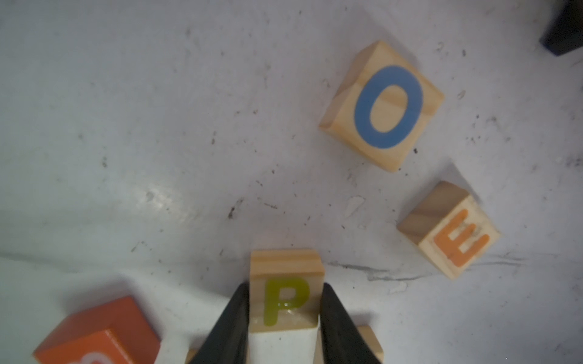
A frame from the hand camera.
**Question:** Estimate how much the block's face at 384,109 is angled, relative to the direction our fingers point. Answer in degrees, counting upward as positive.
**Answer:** 10

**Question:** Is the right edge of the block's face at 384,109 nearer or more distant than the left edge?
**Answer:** More distant.

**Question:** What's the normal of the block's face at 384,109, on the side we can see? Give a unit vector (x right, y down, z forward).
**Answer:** [0.15, 0.29, -0.94]

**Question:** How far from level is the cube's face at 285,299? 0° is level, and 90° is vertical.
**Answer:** 3°.

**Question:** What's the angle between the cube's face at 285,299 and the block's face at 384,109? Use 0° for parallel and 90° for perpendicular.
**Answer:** 3°.

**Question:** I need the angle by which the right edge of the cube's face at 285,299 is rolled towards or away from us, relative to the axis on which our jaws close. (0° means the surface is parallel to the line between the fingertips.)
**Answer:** Away from us by 5°.

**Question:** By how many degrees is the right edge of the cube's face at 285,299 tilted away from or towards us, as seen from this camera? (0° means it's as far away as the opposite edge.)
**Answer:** Away from us by 7°.

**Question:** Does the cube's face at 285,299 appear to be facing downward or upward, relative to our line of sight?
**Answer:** Downward.

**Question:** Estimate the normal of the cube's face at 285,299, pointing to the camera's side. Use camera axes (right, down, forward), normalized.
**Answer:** [0.11, 0.29, -0.95]

